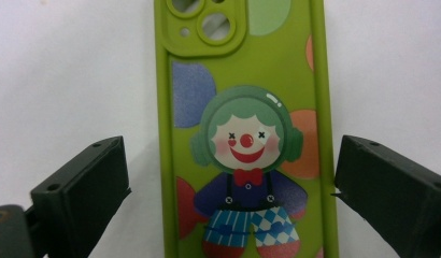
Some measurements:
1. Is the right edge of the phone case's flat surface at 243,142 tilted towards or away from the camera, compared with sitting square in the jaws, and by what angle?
3 deg towards
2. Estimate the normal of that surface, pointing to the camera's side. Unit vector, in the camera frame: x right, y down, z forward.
(-0.01, -0.03, -1.00)
